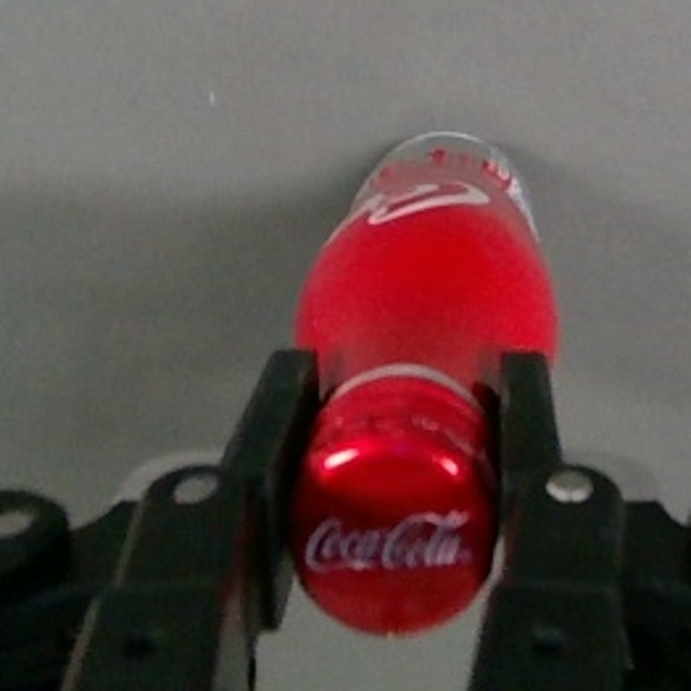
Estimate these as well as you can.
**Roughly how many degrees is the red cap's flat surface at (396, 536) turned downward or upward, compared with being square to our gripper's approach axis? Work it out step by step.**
Normal (right, down, forward): (-0.11, 0.44, -0.89)
Fingers: (0.11, -0.39, 0.91)
Result: 3 degrees down

